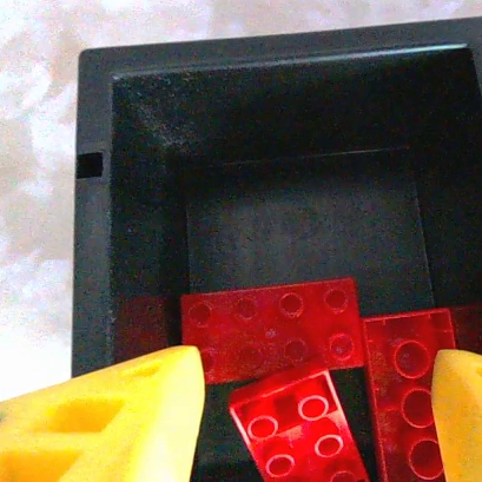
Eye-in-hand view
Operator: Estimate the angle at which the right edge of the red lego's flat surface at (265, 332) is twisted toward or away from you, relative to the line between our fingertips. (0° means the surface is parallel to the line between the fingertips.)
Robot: 0°
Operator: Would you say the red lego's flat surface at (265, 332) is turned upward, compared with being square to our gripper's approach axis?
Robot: yes
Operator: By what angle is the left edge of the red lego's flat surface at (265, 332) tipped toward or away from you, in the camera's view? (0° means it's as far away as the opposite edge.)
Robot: away by 6°
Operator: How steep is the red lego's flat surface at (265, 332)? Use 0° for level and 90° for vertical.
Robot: 1°
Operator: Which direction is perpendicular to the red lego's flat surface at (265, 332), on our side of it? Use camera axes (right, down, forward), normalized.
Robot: [-0.16, -0.18, -0.97]
